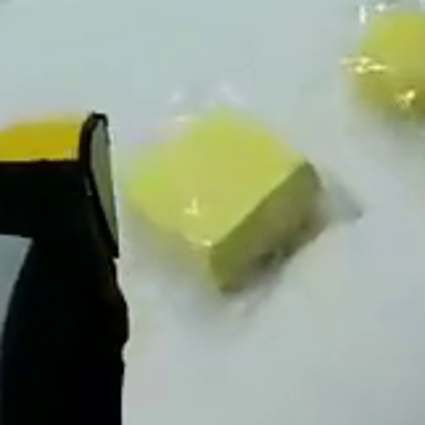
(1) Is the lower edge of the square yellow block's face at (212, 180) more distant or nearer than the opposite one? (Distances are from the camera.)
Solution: nearer
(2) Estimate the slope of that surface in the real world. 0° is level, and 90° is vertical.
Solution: 1 degree
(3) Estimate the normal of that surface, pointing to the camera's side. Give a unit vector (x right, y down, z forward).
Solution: [-0.19, -0.57, -0.80]
